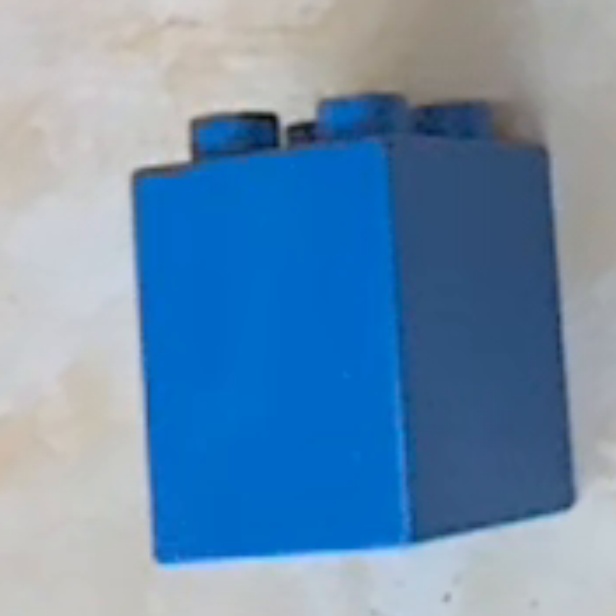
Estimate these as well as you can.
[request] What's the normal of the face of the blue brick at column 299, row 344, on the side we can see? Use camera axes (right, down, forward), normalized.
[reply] [-0.58, 0.02, -0.81]
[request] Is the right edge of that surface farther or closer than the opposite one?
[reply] Closer
